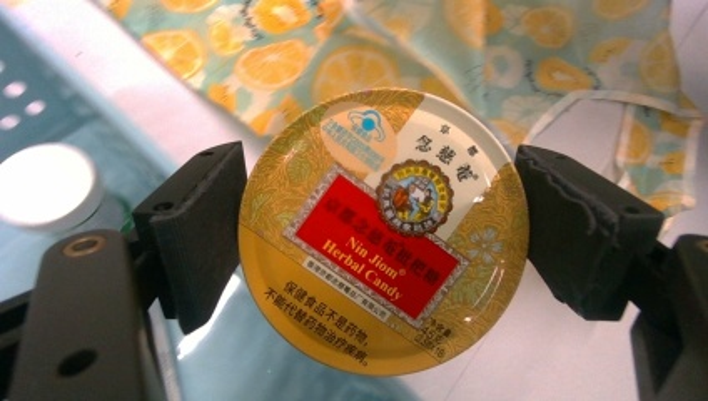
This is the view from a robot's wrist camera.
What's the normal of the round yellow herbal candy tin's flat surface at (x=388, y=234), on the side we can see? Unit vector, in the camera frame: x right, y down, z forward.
x=0.02, y=0.07, z=-1.00
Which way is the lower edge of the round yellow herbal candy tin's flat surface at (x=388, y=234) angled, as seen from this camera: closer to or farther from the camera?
Farther.
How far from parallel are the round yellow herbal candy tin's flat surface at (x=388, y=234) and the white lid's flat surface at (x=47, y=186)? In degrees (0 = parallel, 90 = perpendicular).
24°.
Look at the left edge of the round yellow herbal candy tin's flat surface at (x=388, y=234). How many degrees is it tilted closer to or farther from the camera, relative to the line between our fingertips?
Closer by 1°.
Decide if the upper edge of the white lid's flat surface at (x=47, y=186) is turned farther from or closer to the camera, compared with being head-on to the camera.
Farther.
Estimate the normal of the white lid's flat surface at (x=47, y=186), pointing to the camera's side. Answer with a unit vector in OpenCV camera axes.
x=0.08, y=-0.34, z=-0.94
